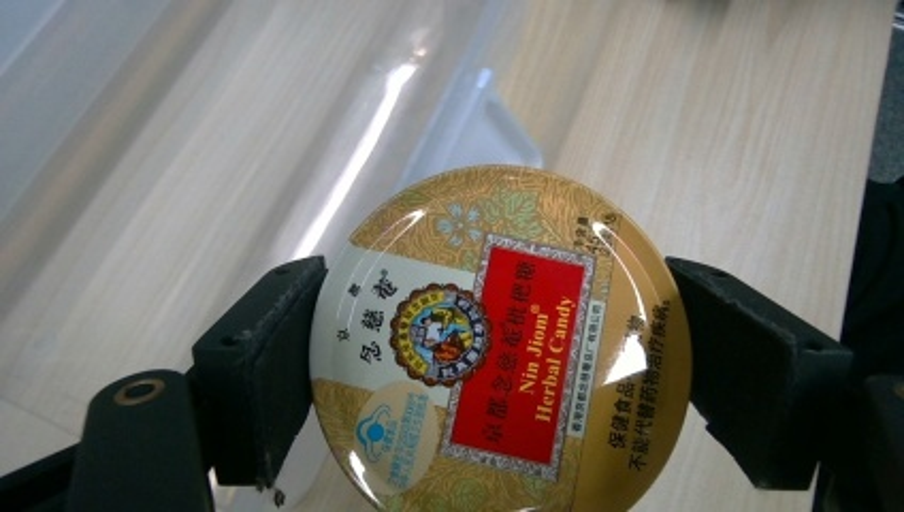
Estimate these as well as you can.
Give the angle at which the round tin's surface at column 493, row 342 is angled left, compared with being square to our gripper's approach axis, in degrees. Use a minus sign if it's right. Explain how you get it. Normal (right, down, forward): x=-0.02, y=-0.09, z=-1.00
Fingers: x=0.00, y=-0.30, z=0.95
Result: 1
